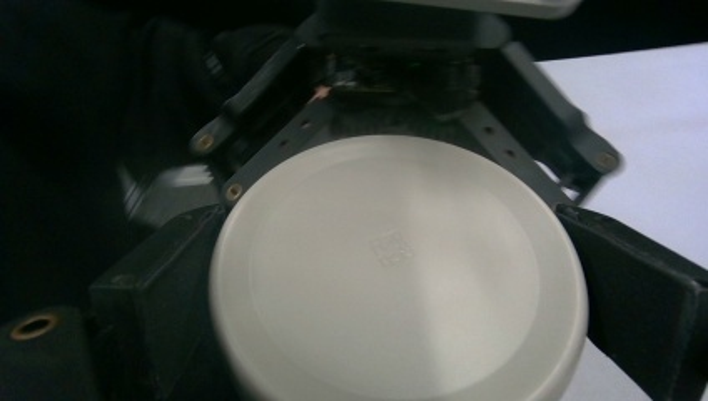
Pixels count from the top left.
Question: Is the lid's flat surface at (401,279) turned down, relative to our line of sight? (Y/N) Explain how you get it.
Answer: Normal (right, down, forward): [0.01, -0.60, -0.80]
Result: N

